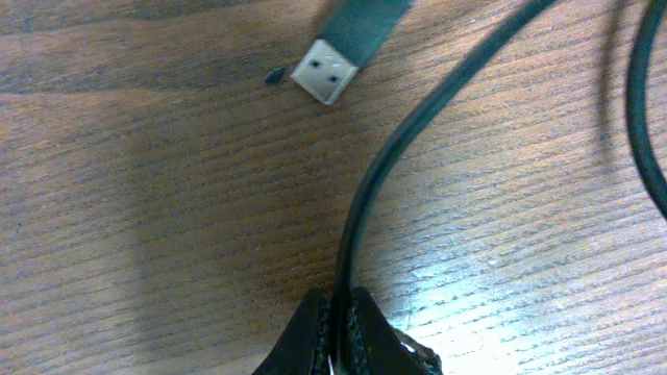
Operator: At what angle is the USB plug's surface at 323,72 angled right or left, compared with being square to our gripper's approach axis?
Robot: Right by 1°
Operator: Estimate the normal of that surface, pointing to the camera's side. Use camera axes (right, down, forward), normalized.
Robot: [0.02, 0.13, -0.99]
